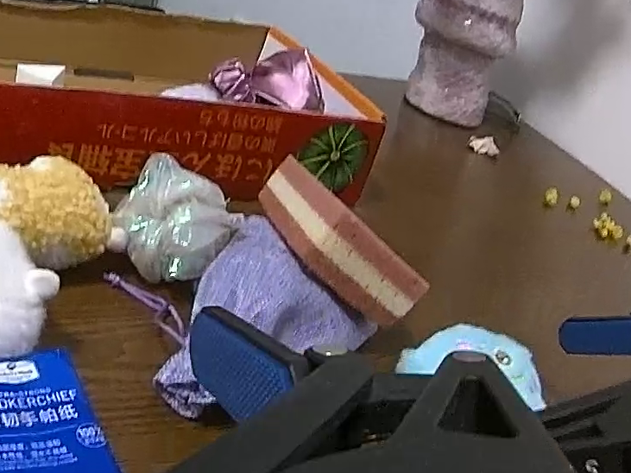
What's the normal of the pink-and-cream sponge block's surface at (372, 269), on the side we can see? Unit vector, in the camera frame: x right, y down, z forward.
x=0.32, y=0.35, z=-0.88

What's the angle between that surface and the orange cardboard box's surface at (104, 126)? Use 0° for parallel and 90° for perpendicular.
18 degrees

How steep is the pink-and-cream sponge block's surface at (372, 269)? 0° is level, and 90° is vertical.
77 degrees

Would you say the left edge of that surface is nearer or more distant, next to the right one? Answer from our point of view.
nearer

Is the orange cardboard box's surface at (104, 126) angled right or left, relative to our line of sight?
right

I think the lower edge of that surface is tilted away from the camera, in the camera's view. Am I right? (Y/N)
Y

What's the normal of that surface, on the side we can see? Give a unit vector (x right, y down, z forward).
x=0.39, y=0.60, z=-0.70

